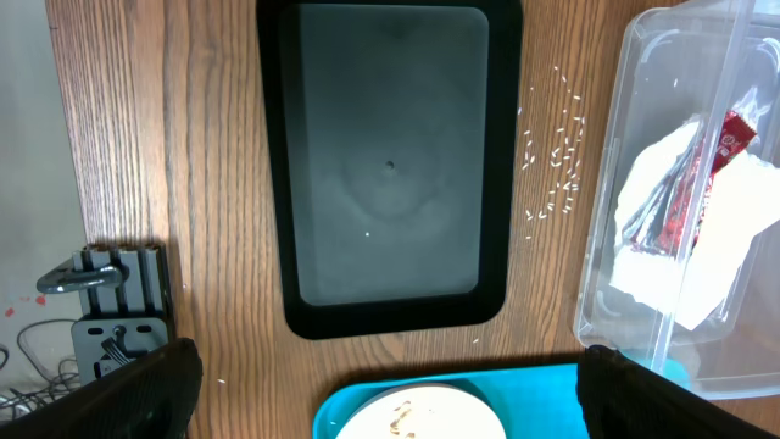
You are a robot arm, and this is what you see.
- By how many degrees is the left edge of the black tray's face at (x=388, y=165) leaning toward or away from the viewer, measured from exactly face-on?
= toward the viewer by 9°
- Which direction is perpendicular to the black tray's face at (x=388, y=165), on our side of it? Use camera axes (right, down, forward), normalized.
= x=0.16, y=0.25, z=-0.95
